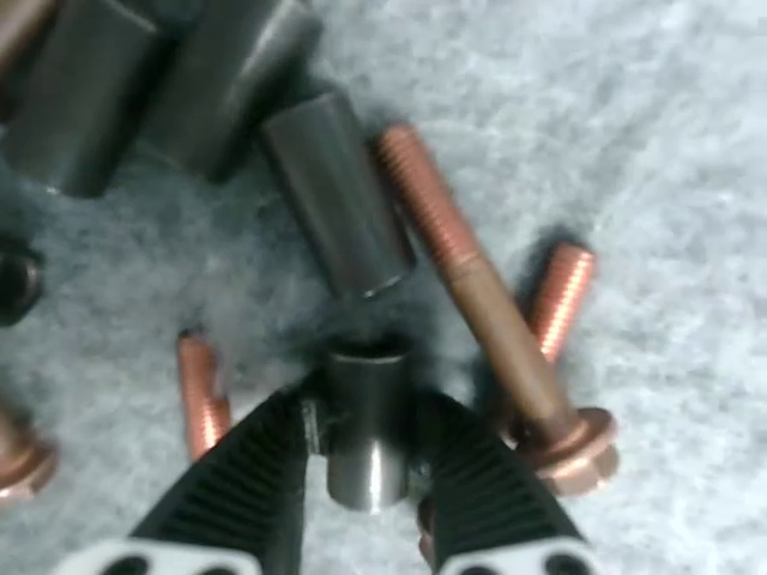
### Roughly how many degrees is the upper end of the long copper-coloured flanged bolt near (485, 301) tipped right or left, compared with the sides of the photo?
30 degrees left

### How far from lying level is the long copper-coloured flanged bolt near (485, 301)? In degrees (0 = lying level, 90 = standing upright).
10 degrees

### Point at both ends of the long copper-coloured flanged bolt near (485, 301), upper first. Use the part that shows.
(387, 129) and (591, 488)

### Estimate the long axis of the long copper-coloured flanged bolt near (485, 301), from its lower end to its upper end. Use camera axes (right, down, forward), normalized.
(-0.50, -0.87, -0.04)

